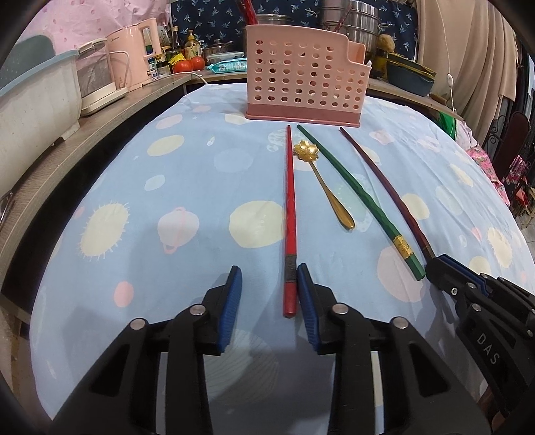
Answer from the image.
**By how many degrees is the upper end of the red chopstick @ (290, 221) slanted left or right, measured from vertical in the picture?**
0 degrees

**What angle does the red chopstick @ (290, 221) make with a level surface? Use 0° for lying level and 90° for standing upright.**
1 degree

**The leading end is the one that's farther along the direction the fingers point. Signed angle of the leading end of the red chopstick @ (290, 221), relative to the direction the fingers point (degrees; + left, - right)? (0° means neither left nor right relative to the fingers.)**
-5

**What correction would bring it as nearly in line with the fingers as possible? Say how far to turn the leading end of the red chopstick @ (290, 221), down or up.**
turn it 34 degrees down

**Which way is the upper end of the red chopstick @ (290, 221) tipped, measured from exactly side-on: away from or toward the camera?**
away

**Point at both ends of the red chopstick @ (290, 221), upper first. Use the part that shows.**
(288, 124) and (289, 317)

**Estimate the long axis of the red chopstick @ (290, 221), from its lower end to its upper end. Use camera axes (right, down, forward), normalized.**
[0.07, -0.75, 0.65]

